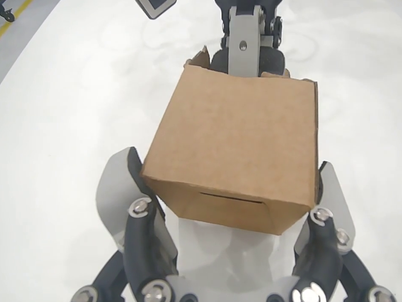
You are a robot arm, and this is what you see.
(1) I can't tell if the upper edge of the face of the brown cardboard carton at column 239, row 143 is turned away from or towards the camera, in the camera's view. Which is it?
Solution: Away from the camera
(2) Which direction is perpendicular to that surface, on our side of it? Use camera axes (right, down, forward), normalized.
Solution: [-0.14, -0.52, -0.84]
